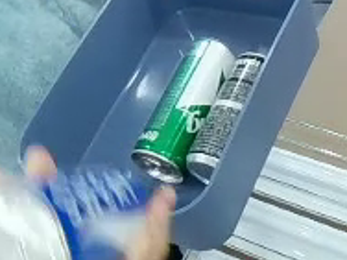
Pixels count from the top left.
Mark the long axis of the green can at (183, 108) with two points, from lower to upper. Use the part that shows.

(150, 175) and (219, 42)

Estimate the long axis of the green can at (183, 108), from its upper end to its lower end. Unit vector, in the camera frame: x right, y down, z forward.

(-0.43, 0.84, -0.34)

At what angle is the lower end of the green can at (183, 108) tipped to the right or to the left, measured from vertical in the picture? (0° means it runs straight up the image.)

27° left

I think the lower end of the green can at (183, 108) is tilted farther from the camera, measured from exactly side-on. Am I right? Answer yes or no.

no

